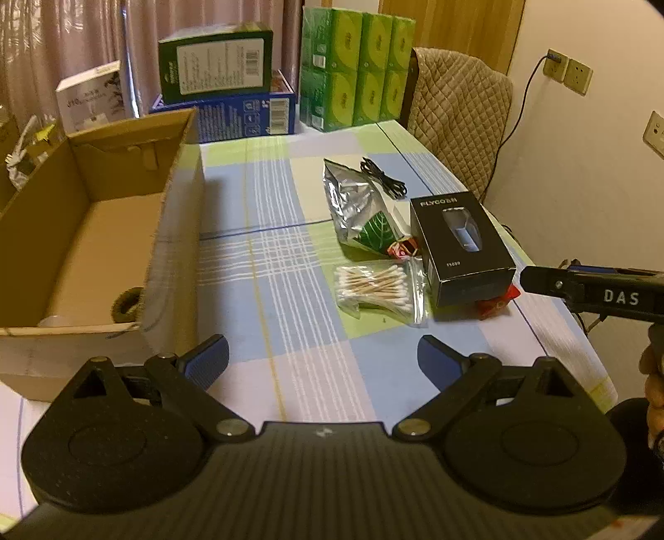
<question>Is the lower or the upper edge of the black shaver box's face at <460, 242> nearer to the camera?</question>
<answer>Lower.</answer>
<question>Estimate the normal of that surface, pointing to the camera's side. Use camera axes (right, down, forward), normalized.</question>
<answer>[-0.18, -0.66, -0.73]</answer>
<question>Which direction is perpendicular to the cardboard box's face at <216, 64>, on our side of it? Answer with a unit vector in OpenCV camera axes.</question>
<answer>[0.28, 0.75, -0.60]</answer>
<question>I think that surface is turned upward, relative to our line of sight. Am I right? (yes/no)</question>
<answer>No.</answer>
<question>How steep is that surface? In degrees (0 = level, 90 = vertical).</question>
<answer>90 degrees.</answer>
